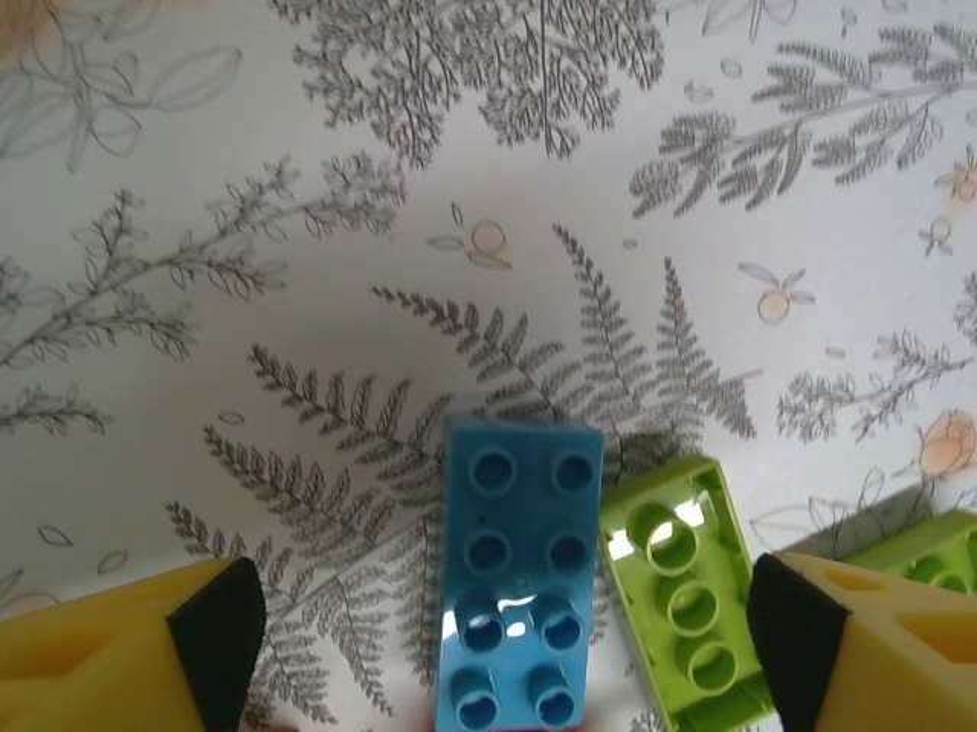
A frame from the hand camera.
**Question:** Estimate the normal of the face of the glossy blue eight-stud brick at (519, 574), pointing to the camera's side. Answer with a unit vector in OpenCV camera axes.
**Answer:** x=0.17, y=0.13, z=-0.98

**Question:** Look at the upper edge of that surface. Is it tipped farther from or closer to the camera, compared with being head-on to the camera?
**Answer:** Closer.

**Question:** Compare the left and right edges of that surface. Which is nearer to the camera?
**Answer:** Left.

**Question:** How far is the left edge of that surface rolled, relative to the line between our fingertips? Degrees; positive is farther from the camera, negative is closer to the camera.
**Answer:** -11

